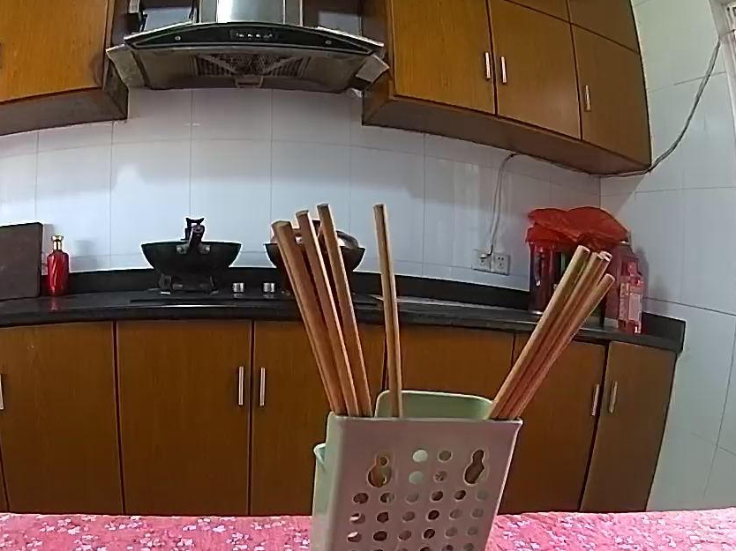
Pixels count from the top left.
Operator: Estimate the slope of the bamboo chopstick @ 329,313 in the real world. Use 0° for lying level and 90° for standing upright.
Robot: 63°
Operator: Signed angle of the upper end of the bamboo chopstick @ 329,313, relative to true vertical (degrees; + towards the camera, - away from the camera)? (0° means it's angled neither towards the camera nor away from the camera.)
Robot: 22
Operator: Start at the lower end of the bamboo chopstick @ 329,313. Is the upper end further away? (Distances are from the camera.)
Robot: no
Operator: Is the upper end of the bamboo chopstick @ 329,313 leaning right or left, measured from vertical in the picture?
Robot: left
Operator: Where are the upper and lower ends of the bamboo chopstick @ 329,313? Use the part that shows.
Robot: 300,210 and 355,417
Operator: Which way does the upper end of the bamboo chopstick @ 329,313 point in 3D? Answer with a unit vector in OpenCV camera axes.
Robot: x=-0.19, y=-0.91, z=-0.38
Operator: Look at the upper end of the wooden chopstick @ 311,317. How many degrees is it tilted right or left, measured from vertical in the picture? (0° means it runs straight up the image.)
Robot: 17° left
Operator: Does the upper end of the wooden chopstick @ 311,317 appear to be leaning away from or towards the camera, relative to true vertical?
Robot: towards the camera
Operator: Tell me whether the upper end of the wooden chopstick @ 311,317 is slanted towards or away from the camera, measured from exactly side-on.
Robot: towards the camera
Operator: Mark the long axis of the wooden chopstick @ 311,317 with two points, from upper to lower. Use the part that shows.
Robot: 280,220 and 339,415
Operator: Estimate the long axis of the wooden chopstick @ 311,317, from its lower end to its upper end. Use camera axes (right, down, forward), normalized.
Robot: x=-0.20, y=-0.89, z=-0.41
